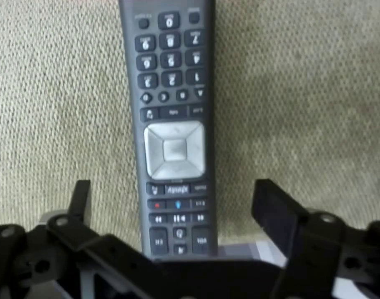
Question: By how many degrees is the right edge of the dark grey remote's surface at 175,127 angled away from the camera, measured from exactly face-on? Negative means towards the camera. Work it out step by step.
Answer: Normal (right, down, forward): (0.12, 0.24, -0.96)
Result: 5

